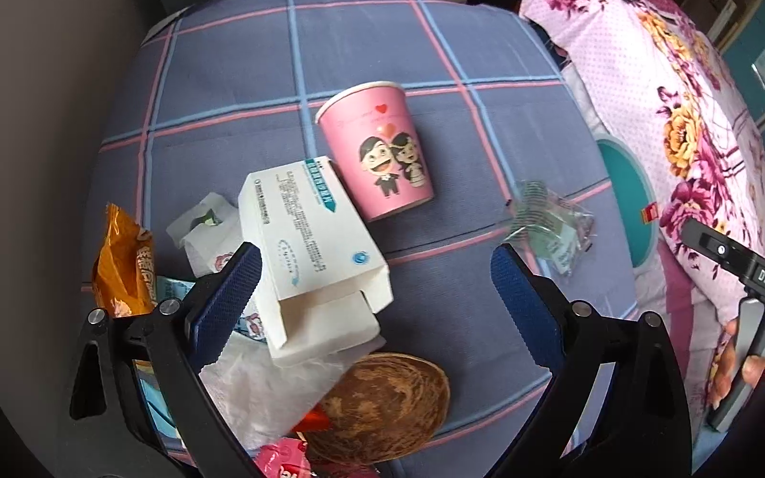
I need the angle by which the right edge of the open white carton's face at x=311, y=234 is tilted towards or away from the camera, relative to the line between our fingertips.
Away from the camera by 3°
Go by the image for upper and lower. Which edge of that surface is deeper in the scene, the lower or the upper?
The upper edge
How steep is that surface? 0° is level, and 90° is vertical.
24°
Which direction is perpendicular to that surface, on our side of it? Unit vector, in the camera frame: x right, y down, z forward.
x=0.09, y=-0.58, z=-0.81
